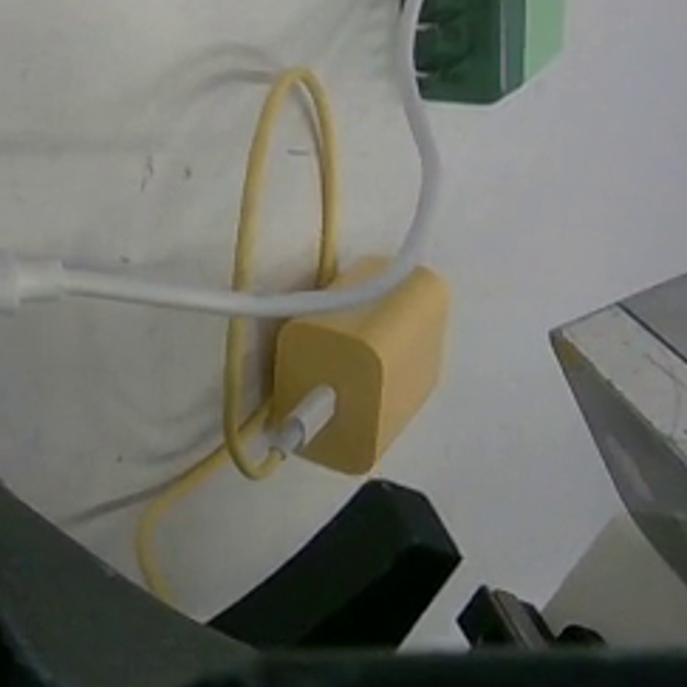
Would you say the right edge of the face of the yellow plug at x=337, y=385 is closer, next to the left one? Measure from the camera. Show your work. Normal (right, down, forward): (-0.44, 0.42, -0.80)
Result: yes
